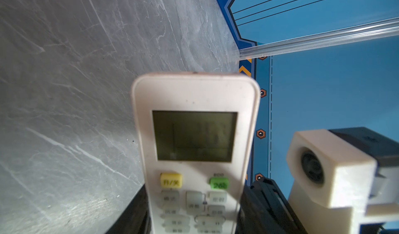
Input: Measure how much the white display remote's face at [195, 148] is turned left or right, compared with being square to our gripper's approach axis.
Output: left by 2°
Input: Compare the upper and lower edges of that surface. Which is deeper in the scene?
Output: the lower edge
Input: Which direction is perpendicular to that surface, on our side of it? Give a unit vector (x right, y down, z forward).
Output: [0.01, 0.40, -0.92]
